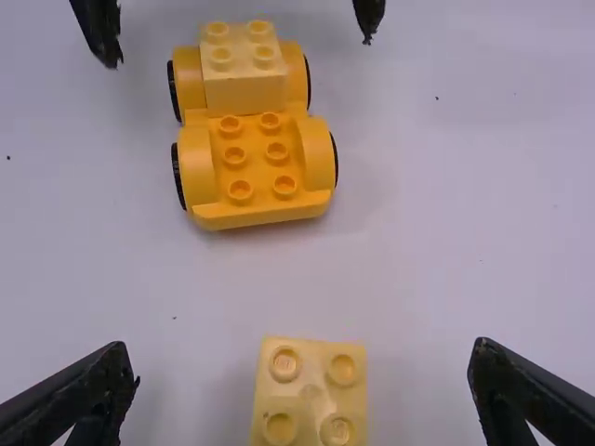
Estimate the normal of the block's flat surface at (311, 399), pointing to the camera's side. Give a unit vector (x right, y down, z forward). [0.19, -0.49, -0.85]
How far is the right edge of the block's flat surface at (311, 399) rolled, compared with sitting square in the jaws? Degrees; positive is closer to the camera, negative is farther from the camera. -12
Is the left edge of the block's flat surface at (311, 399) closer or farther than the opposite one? Closer.
